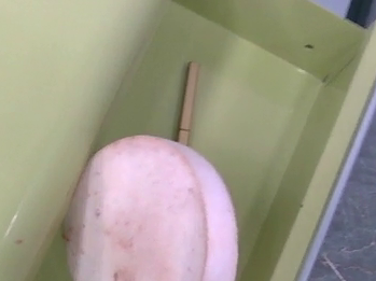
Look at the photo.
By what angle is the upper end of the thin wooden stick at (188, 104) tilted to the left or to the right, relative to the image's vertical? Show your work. Ends: upper (194, 62); lower (182, 144)
Result: 8 degrees to the right
